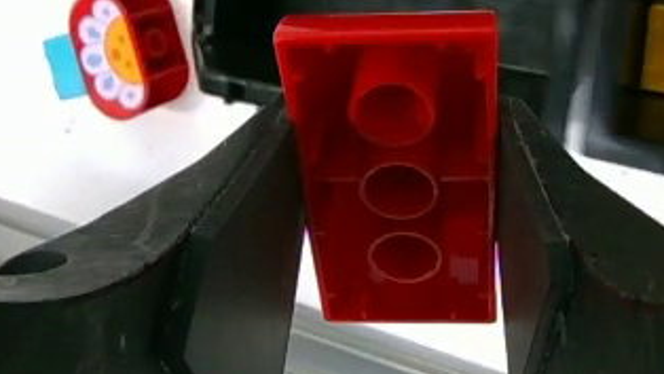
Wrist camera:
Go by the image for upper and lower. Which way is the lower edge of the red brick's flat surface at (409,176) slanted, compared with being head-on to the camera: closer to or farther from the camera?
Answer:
farther from the camera
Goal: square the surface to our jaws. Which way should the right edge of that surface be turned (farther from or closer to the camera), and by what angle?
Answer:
0 degrees
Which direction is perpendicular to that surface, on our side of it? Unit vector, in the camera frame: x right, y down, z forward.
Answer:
x=-0.11, y=0.60, z=-0.80
